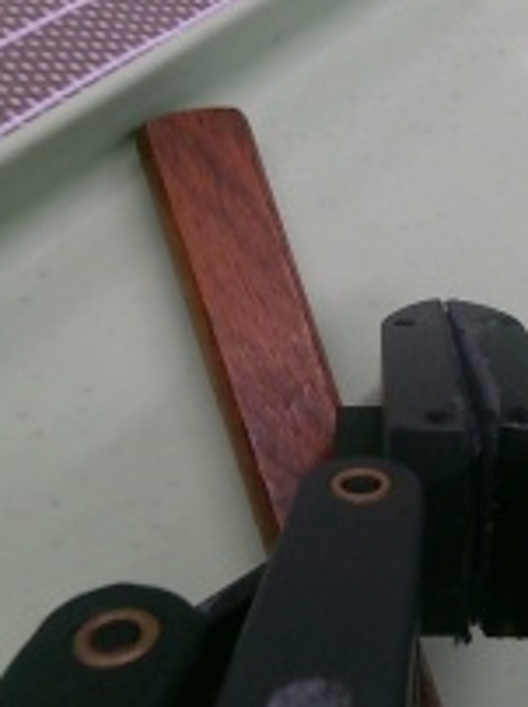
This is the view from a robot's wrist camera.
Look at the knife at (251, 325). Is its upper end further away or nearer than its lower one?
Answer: Further away
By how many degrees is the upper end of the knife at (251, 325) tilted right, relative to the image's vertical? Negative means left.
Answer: -16
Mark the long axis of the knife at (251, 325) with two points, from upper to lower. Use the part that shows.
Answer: (189, 109) and (311, 531)
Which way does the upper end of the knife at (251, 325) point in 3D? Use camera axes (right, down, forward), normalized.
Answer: x=-0.26, y=-0.91, z=0.33
